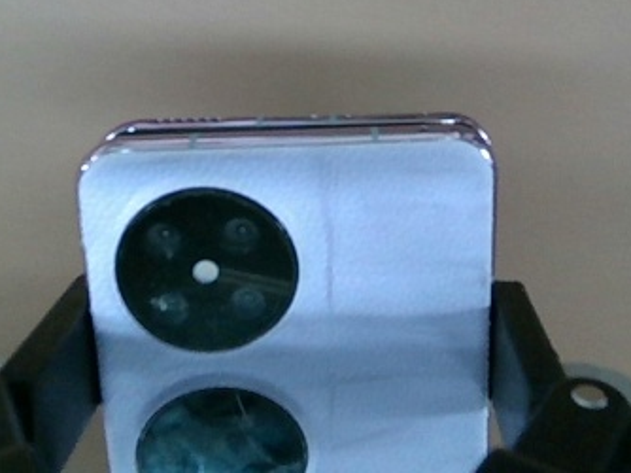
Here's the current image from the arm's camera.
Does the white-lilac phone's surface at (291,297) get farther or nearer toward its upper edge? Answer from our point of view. Nearer
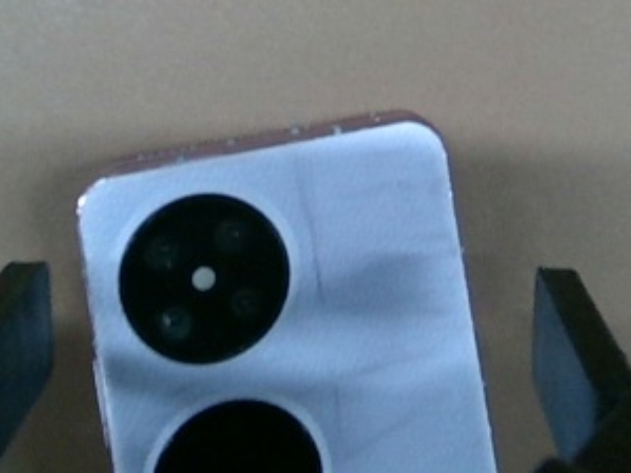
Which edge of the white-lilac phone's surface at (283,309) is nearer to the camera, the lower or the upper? The upper edge
